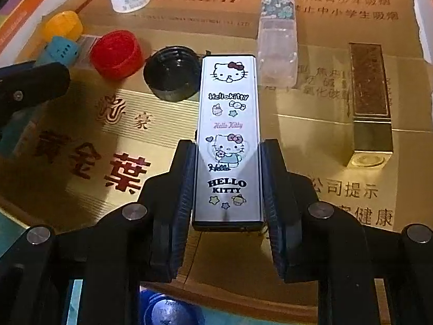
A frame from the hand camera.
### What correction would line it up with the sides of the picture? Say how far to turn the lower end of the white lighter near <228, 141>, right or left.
turn it 2° right

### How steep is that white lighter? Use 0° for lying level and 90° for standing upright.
2°

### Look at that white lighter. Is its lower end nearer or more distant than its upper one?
nearer

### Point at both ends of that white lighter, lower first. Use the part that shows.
<225, 229> and <230, 53>

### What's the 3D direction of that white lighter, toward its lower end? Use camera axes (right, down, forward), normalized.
x=-0.05, y=0.92, z=-0.39

